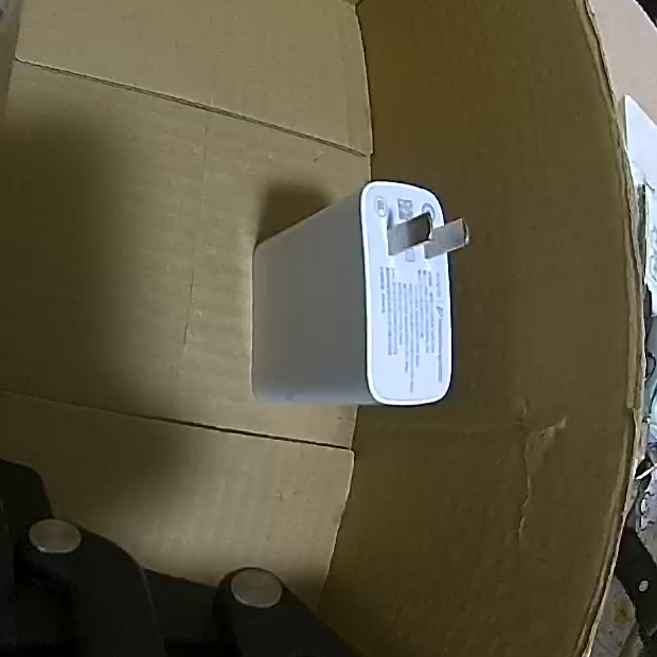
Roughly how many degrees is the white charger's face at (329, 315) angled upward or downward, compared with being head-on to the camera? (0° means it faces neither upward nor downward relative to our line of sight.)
up by 4°
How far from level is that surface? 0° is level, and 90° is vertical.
87°
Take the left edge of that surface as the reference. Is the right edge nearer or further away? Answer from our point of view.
nearer
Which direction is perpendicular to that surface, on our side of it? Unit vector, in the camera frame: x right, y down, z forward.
x=-0.85, y=-0.03, z=-0.52
